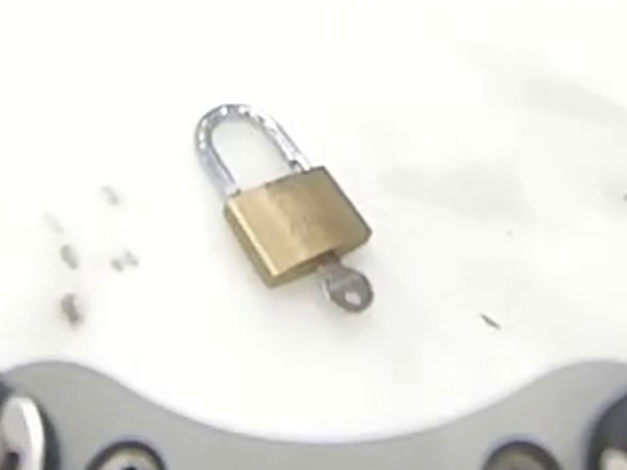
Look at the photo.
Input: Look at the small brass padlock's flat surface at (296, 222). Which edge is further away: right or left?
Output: the right edge
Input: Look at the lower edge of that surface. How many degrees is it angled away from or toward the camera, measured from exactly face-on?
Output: toward the camera by 38 degrees
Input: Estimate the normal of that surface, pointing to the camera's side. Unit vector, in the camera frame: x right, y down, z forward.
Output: (0.20, -0.60, -0.77)
